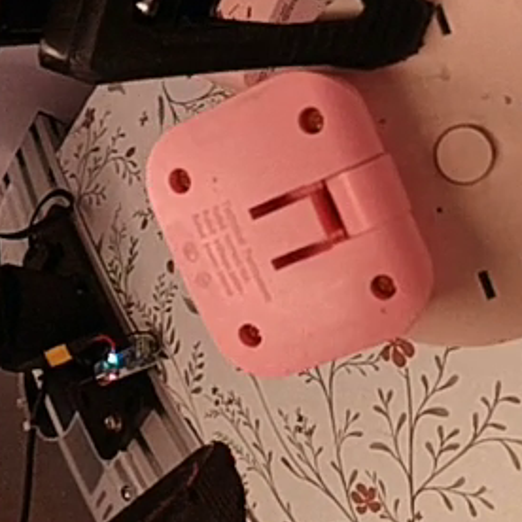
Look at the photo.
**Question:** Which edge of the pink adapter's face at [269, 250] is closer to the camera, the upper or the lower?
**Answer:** Upper.

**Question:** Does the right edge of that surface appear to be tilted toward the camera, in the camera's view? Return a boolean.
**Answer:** True

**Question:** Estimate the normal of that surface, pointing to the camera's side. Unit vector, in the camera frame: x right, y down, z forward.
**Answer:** (-0.33, 0.25, -0.91)

